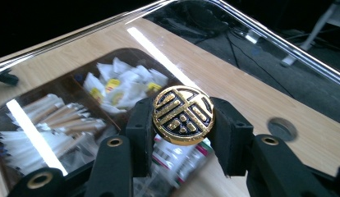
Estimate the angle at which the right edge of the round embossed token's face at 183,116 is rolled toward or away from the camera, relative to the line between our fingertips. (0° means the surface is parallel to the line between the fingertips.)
6 deg toward
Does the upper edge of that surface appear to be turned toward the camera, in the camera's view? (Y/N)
N
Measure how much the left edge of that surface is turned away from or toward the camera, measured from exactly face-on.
1 deg away
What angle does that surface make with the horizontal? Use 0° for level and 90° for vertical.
9 deg
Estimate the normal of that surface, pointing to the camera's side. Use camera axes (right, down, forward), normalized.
(-0.08, -0.55, -0.83)
